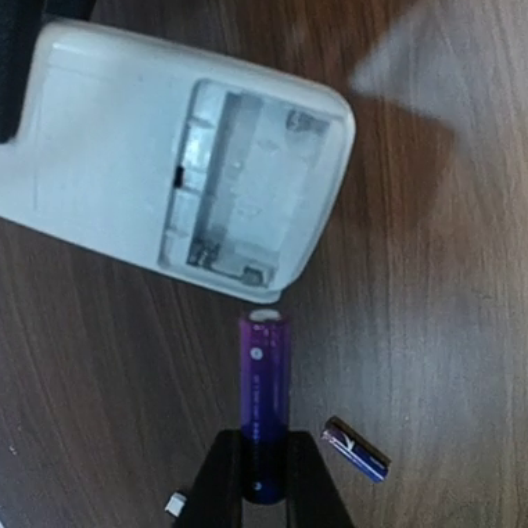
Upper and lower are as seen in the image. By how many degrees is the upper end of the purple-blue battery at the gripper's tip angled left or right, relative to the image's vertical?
Right by 2 degrees.
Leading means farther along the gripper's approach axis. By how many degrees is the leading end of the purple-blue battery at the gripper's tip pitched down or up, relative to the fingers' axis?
Up by 63 degrees.
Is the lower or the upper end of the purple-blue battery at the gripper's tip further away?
Lower.
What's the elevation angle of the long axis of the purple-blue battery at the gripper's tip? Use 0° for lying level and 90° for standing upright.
14 degrees.
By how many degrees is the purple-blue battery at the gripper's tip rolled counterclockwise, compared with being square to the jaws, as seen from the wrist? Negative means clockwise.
-1
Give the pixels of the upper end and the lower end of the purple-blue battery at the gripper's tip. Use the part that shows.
(x=269, y=309) and (x=264, y=503)
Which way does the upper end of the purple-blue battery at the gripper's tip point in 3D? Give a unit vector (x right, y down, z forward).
[0.02, -1.00, -0.08]
